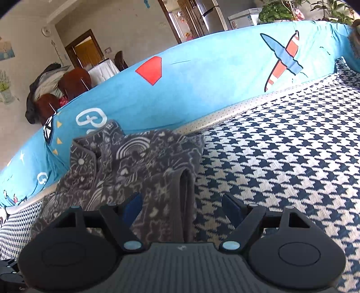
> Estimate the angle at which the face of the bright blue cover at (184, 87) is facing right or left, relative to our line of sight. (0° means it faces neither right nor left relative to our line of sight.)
0°
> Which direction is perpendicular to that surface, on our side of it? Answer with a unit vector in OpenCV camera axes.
(-0.03, 0.25, -0.97)
